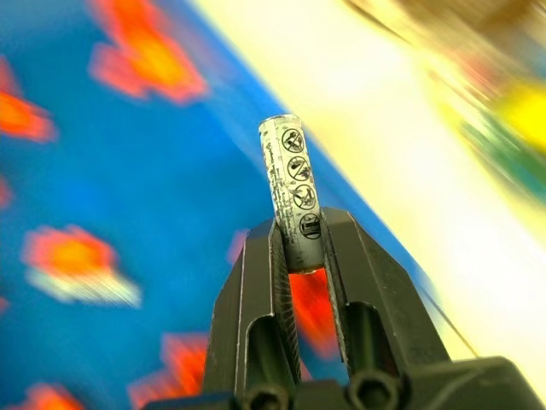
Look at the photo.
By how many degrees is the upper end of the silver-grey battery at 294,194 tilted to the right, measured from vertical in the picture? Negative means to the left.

-10

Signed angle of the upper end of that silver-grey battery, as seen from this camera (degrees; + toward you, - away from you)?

-14

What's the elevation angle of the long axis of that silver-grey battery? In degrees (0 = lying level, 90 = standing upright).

7 degrees

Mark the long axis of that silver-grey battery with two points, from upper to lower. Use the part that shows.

280,115 and 308,272

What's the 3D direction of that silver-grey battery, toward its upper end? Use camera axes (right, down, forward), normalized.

x=-0.15, y=-0.97, z=0.21

